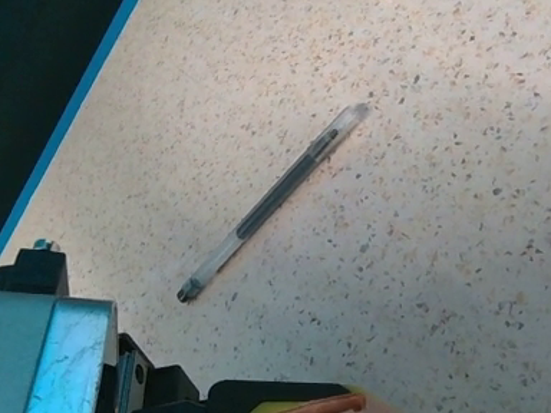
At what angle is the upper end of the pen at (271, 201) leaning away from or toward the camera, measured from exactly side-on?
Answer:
19 degrees toward
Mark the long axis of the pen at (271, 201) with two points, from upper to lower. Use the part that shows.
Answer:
(364, 101) and (180, 300)
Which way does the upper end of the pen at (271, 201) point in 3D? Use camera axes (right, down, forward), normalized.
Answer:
[0.65, -0.70, -0.31]
